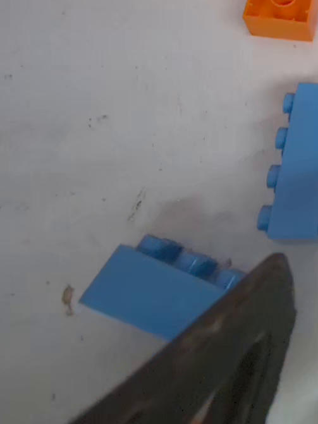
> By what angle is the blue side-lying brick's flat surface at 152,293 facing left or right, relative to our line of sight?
21° left.
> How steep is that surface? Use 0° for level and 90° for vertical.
1°.
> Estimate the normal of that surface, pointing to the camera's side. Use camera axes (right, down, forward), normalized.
x=-0.35, y=-0.16, z=-0.92
